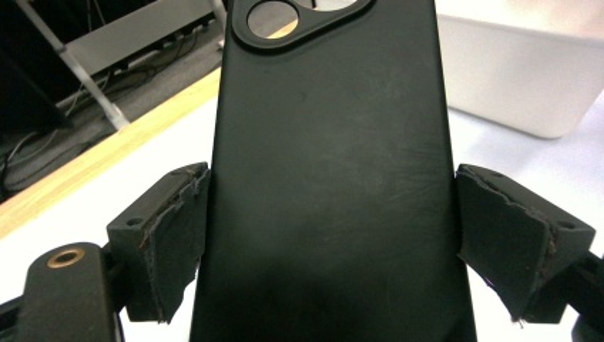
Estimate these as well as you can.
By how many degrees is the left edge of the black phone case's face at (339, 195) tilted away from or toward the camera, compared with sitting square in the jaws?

2° away.

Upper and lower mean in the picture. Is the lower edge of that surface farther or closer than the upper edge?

Closer.

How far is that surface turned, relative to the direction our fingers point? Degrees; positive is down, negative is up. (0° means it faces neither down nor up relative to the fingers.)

-33

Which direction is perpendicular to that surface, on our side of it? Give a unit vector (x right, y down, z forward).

x=-0.03, y=-0.27, z=-0.96

